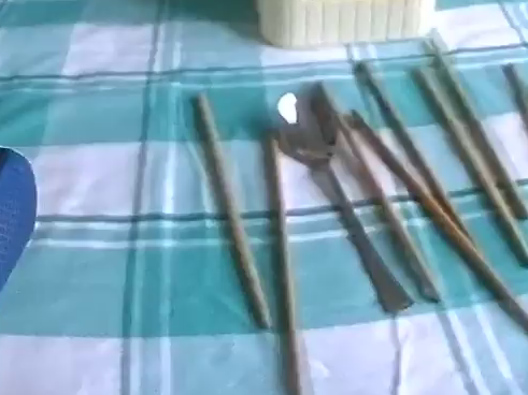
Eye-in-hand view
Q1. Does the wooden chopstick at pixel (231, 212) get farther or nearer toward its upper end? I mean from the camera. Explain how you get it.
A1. Ends: upper (200, 92); lower (265, 330)
Axis, lower to upper (right, down, forward): [-0.22, -0.68, 0.70]
Result: Farther

